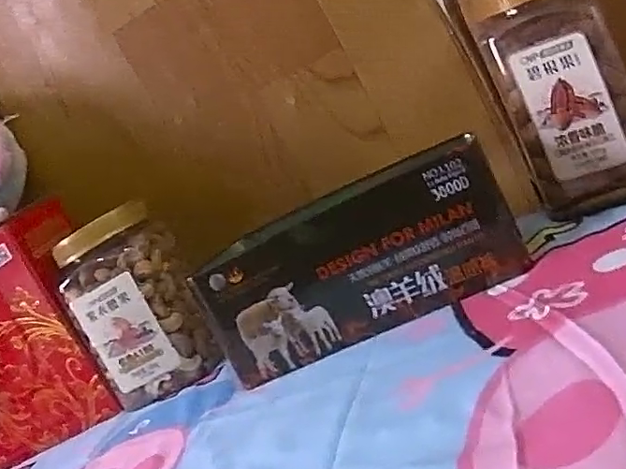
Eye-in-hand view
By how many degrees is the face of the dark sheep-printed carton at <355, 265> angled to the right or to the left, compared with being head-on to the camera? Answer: Left by 7 degrees.
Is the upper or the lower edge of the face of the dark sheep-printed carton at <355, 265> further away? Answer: Lower.
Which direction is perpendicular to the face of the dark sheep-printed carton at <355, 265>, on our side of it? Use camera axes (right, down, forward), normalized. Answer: (-0.18, 0.20, -0.96)
